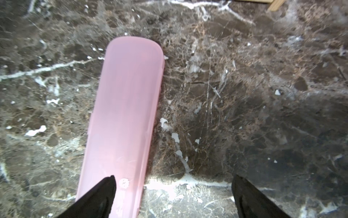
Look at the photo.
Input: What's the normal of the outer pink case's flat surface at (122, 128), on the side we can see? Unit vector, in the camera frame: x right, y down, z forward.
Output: x=-0.05, y=-0.09, z=-0.99
